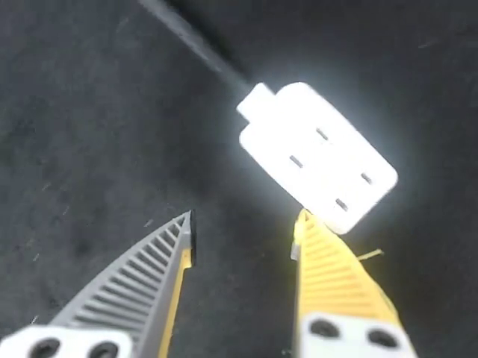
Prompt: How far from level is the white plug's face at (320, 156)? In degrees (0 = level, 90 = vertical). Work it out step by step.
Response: Normal (right, down, forward): [0.00, 0.22, -0.98]
Up: [0.02, 0.24, -0.97]
Result: 2 degrees

